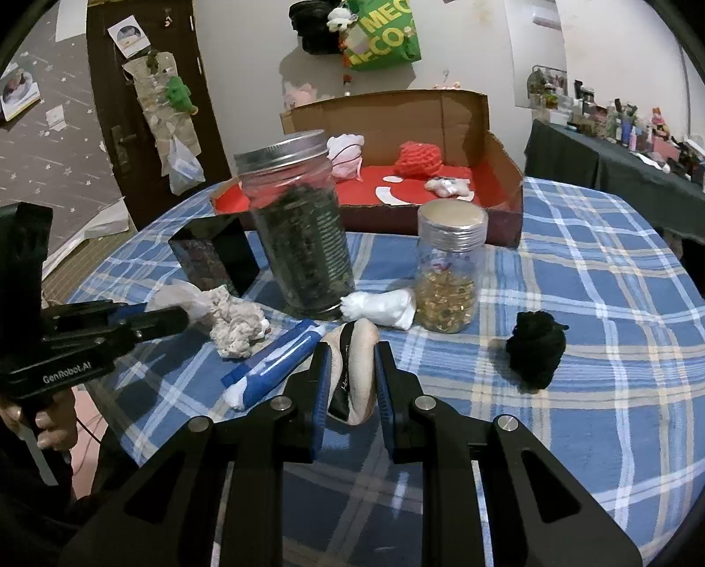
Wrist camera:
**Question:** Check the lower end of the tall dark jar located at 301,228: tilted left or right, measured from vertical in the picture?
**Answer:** right

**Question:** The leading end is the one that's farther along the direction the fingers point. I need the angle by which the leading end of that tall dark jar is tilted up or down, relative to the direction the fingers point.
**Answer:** 68° down

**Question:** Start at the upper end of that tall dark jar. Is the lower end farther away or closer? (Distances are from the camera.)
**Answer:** farther away

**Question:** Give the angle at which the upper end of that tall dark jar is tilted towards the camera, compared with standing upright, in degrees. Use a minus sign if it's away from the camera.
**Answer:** -1

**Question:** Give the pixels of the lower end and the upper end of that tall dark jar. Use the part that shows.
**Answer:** 321,322 and 284,135

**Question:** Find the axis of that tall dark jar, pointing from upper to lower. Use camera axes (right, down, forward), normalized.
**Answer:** [0.09, 0.79, 0.61]

